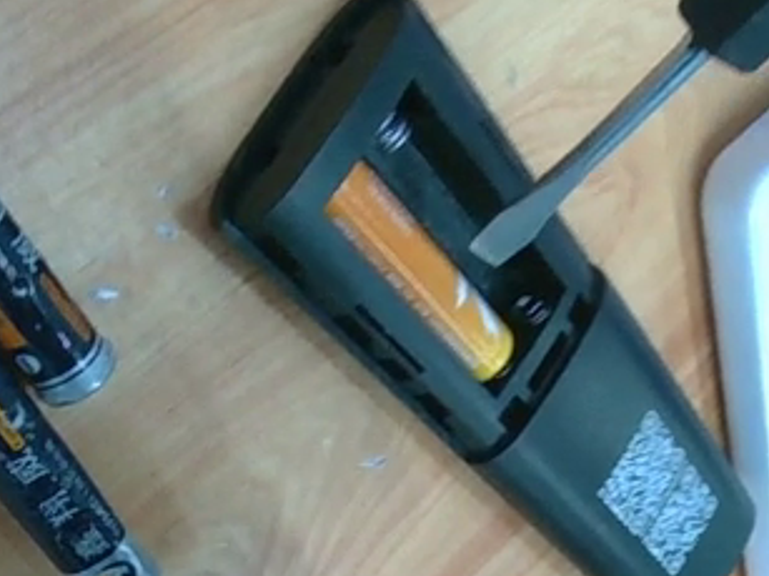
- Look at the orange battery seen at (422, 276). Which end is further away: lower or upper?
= lower
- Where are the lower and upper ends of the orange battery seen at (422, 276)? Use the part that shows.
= (505, 367) and (337, 182)
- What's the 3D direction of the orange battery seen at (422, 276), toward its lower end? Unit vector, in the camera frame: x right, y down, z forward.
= x=0.57, y=0.58, z=0.59
